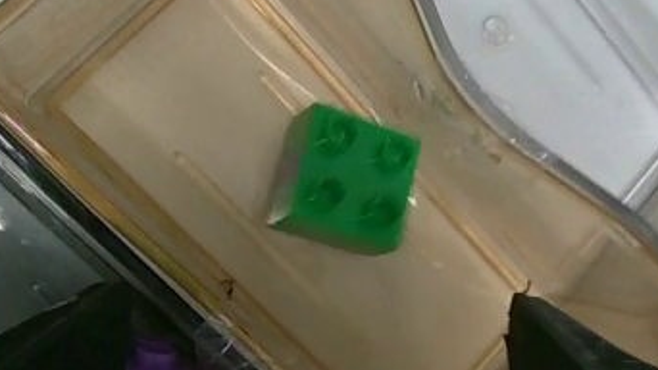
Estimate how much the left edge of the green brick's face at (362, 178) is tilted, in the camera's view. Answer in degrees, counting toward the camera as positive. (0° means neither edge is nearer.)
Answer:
16
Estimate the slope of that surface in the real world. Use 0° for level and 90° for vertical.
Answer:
3 degrees.
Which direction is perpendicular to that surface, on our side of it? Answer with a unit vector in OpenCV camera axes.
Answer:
x=0.24, y=-0.05, z=-0.97
